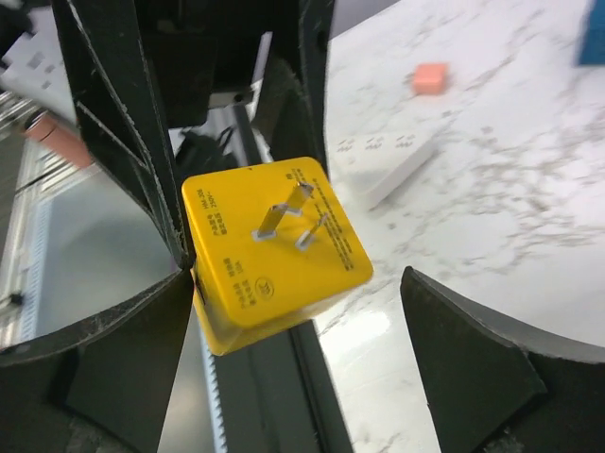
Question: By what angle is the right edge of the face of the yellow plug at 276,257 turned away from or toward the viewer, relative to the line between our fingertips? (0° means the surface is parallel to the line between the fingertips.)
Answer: Away from the viewer by 19°

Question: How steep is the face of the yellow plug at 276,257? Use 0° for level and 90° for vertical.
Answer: 41°

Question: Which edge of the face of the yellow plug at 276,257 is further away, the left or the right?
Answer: The right edge

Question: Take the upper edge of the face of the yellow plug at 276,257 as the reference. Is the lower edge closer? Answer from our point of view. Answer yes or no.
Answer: Yes

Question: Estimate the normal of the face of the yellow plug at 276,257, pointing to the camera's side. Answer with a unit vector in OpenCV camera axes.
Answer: x=0.32, y=-0.45, z=-0.83

